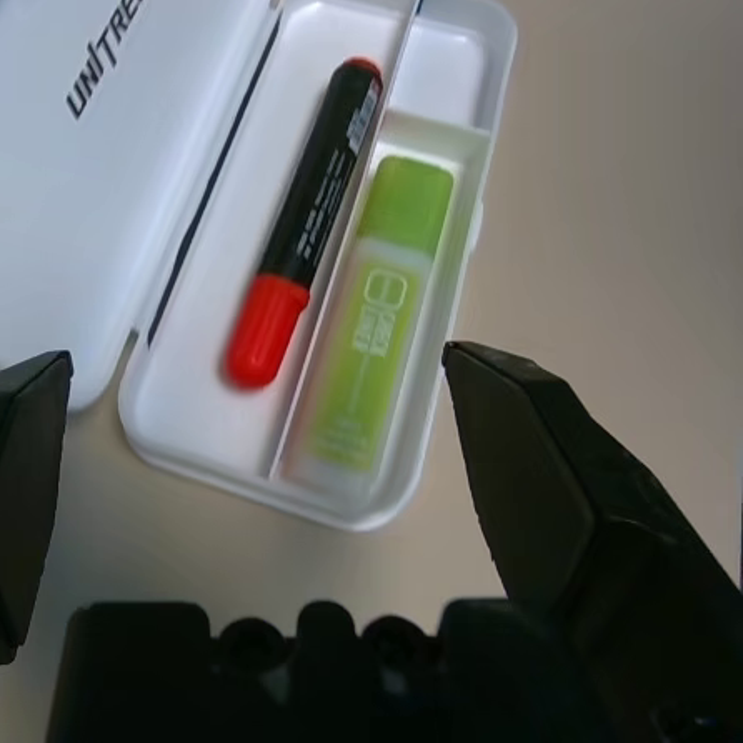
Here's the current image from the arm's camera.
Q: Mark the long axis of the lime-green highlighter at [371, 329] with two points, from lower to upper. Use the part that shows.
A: [323, 489] and [420, 161]
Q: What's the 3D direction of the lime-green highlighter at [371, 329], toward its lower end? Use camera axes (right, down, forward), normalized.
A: (-0.26, 0.89, -0.37)
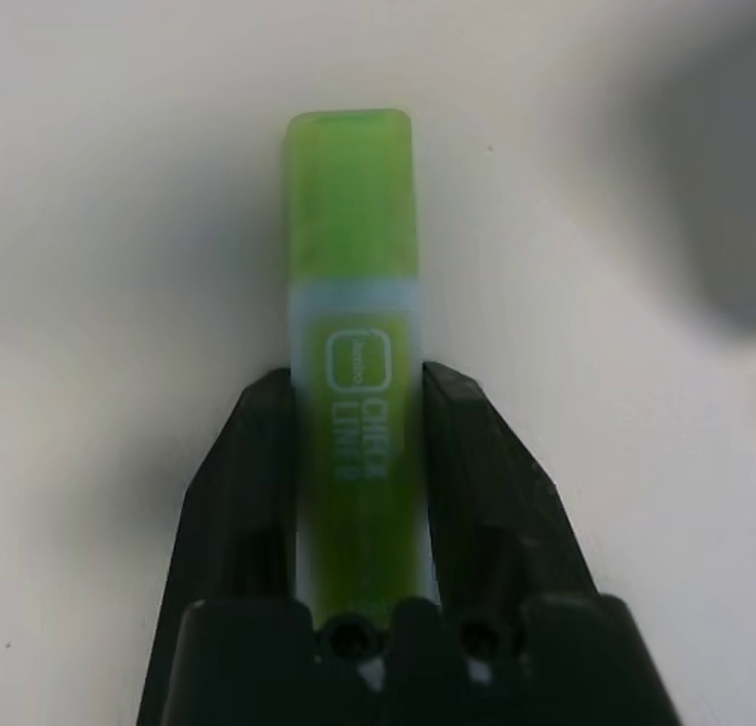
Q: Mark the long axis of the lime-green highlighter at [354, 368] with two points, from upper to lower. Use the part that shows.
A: [348, 112] and [361, 626]
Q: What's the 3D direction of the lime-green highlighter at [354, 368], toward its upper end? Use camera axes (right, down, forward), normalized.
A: (-0.03, -0.99, 0.11)
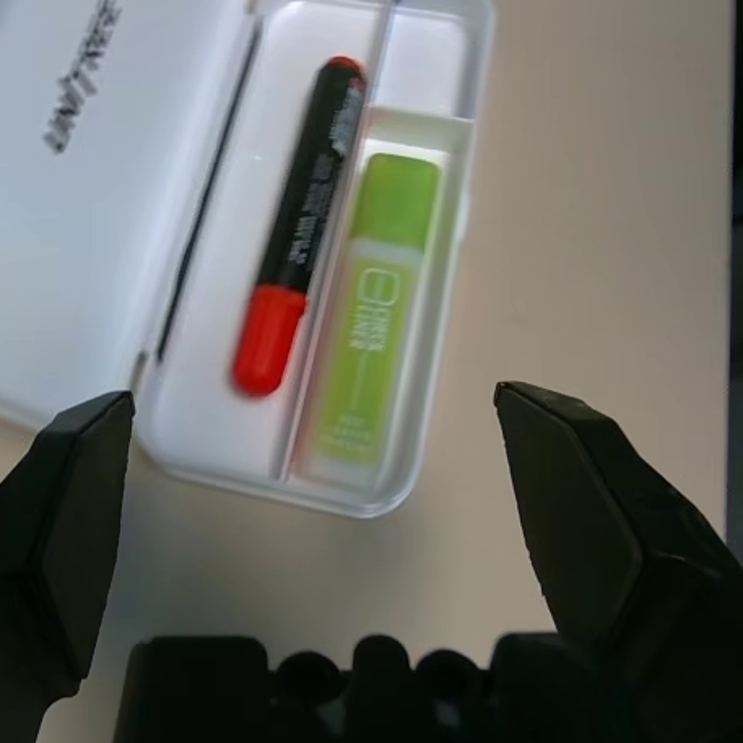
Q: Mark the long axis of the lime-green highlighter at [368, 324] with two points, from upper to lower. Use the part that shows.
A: [407, 157] and [332, 482]
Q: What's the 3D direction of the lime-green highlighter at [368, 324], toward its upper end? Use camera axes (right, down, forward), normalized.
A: (0.21, -0.93, 0.31)
